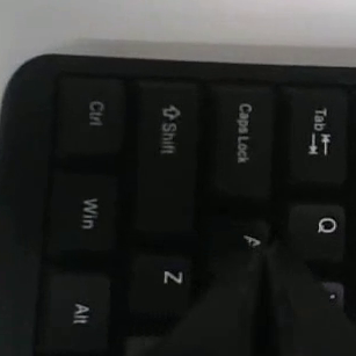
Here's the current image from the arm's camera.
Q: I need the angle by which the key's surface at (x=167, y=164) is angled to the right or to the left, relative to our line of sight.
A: To the left by 7 degrees
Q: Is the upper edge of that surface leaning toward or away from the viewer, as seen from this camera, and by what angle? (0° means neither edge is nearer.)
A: Away from the viewer by 6 degrees
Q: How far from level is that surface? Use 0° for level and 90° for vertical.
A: 2 degrees
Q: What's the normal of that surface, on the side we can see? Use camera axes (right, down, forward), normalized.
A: [-0.11, -0.09, -0.99]
